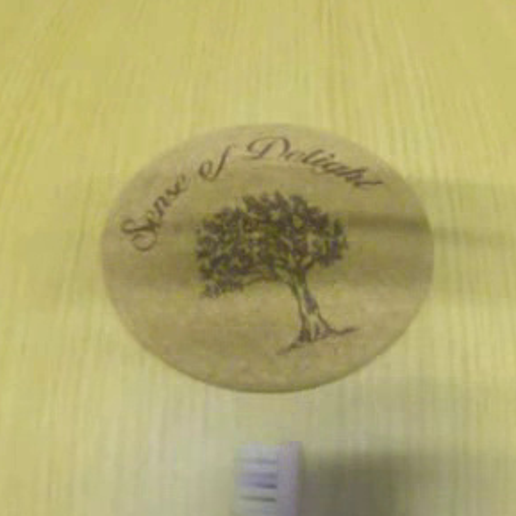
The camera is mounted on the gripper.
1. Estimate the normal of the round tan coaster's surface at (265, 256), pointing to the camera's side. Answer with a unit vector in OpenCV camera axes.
x=-0.01, y=-0.44, z=-0.90
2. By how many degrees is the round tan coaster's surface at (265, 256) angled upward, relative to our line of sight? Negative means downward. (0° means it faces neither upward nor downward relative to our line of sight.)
26
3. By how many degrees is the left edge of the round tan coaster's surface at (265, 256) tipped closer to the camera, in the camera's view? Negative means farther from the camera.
0
